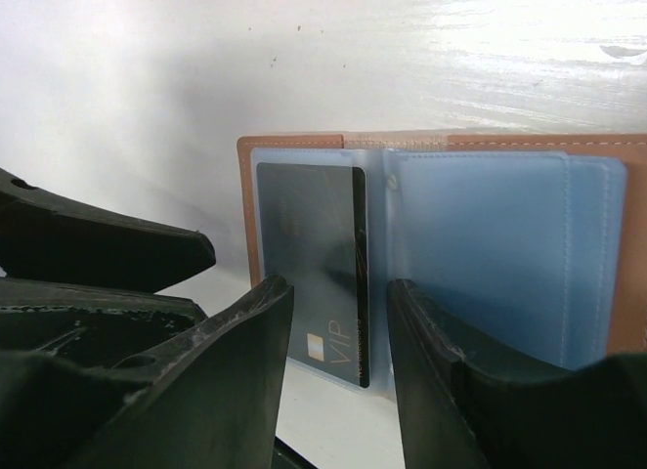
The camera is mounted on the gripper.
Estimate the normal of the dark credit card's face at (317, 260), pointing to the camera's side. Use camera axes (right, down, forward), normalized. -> (-0.64, 0.22, -0.73)
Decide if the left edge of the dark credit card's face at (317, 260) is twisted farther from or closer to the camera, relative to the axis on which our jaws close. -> farther
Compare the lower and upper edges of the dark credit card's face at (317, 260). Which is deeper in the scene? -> lower
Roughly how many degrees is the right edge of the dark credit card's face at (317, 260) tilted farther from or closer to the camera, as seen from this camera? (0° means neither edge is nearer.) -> closer by 43°
